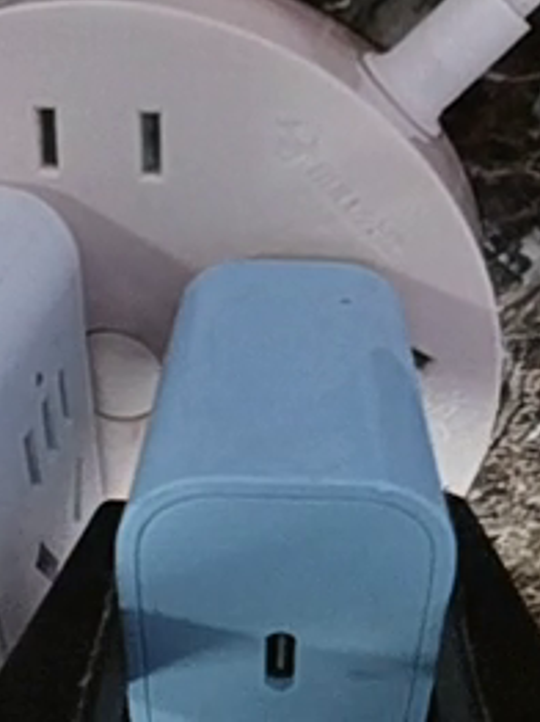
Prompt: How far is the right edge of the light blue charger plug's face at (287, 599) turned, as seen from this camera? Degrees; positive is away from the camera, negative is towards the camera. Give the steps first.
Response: Normal (right, down, forward): [-0.03, 0.46, -0.89]
Result: -1

